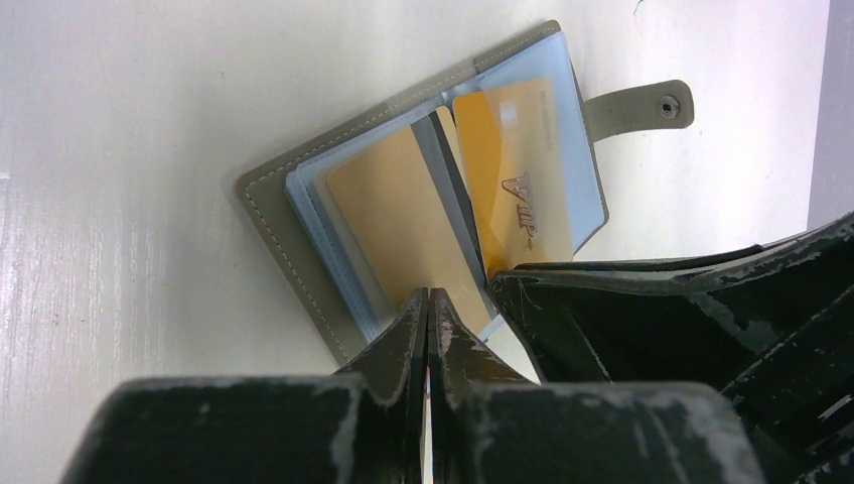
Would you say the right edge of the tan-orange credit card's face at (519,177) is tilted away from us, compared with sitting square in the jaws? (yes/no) yes
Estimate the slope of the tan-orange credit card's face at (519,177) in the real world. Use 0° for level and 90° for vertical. 2°
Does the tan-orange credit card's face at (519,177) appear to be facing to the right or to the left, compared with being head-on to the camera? to the right
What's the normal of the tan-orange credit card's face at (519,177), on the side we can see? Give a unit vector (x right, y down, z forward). (0.57, 0.10, -0.82)
